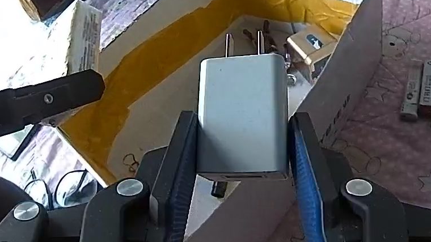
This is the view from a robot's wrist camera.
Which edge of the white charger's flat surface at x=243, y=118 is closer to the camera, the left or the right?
The right edge
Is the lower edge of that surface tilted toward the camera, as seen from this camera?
Yes
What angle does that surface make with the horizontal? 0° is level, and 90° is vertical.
22°
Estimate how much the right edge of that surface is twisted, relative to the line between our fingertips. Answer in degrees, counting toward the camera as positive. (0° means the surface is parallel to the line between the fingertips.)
11
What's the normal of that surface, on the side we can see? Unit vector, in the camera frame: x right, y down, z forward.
[-0.26, -0.23, -0.94]
